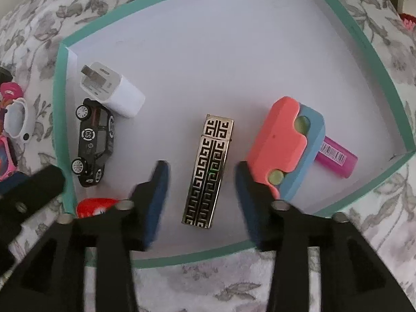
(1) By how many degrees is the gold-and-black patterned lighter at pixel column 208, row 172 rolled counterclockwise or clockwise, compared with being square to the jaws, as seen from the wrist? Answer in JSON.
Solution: {"direction": "clockwise", "degrees": 14}
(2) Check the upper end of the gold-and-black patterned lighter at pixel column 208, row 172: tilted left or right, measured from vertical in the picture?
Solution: Right
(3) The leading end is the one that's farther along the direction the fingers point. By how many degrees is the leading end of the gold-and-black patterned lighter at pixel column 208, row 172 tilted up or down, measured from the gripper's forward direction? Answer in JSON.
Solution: {"direction": "up", "degrees": 65}
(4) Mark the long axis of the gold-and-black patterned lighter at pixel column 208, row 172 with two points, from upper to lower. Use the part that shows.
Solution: column 220, row 116 and column 194, row 226
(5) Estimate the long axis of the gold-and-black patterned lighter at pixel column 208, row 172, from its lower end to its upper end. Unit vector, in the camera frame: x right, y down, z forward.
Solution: [0.22, -0.98, -0.03]
